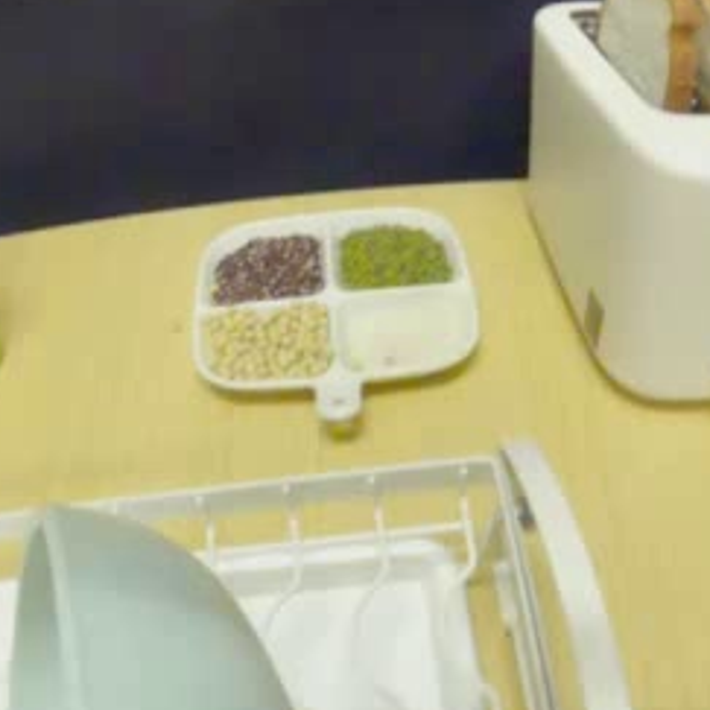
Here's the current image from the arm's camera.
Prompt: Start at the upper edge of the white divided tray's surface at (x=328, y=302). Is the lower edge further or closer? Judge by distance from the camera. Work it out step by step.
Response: Normal (right, down, forward): [-0.10, -0.74, -0.67]
Result: Closer

